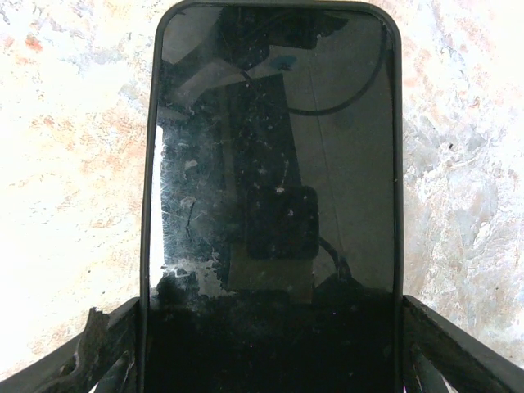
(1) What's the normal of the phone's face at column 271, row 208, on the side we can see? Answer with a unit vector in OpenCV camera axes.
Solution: x=0.04, y=-0.06, z=-1.00
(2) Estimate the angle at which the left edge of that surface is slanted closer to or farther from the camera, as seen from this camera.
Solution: closer to the camera by 4°
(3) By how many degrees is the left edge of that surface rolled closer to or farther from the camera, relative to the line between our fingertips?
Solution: closer to the camera by 4°
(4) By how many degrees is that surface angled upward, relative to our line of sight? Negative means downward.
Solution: 1
